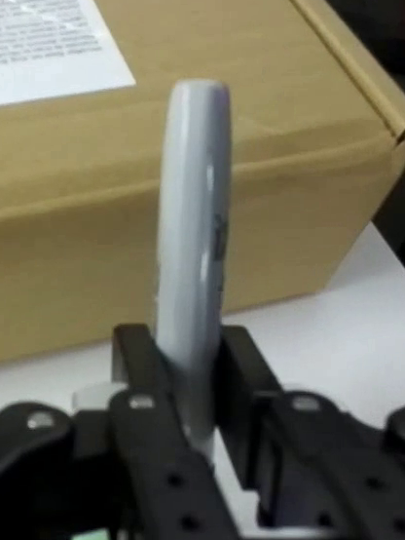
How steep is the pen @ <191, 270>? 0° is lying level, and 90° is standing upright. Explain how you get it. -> Ends: upper <197, 80>; lower <185, 456>
Axis, lower to upper (right, down, forward): x=0.03, y=-0.99, z=-0.12
Up: x=0.23, y=-0.59, z=-0.77
Result: 43 degrees
